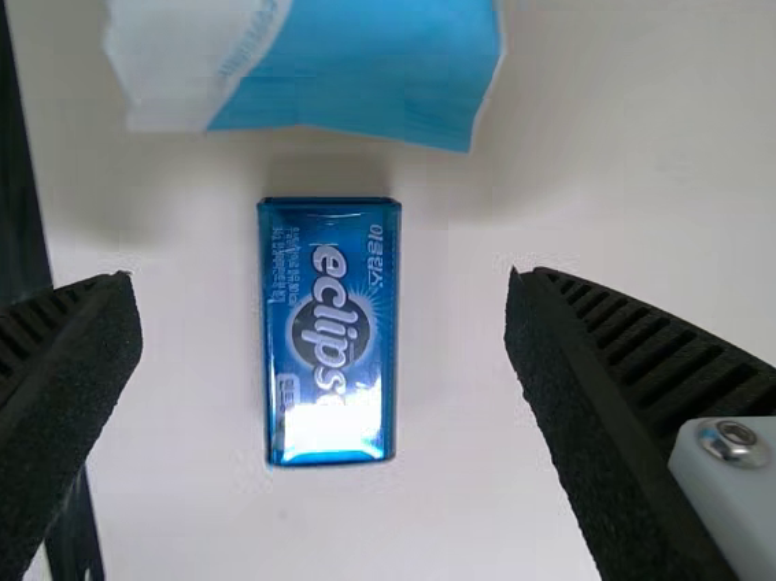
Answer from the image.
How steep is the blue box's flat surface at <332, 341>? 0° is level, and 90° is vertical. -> 3°
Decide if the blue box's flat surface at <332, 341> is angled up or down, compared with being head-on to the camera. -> down
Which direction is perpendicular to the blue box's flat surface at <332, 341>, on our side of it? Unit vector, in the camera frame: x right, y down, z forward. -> (0.13, 0.24, -0.96)
